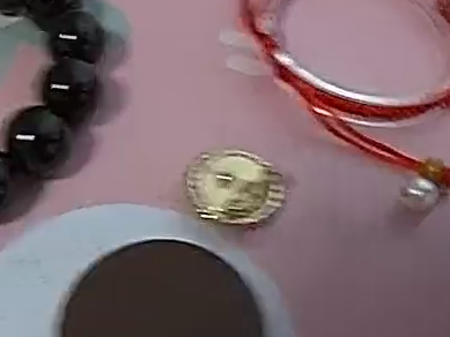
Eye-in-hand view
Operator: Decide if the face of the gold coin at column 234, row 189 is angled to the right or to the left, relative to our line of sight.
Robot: Right
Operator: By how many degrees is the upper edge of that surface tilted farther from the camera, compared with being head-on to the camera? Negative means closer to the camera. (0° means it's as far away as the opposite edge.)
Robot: 35
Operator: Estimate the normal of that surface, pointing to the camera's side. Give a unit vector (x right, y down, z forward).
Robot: x=0.11, y=-0.60, z=-0.80
